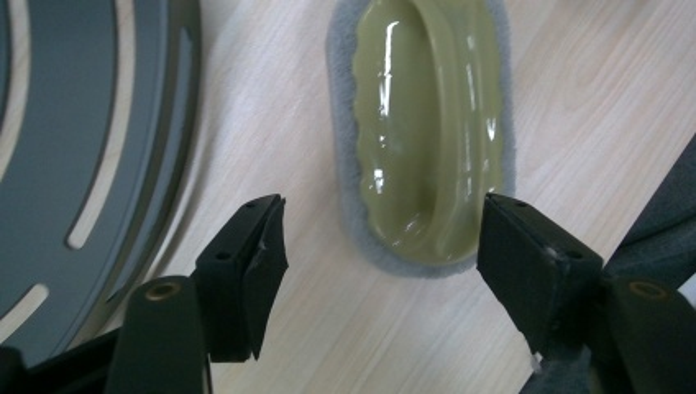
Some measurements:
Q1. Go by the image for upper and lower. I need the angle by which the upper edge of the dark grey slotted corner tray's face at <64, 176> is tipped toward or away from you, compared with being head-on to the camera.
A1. toward me by 5 degrees

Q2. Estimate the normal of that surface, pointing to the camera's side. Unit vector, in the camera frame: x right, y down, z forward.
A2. (0.13, 0.11, -0.99)

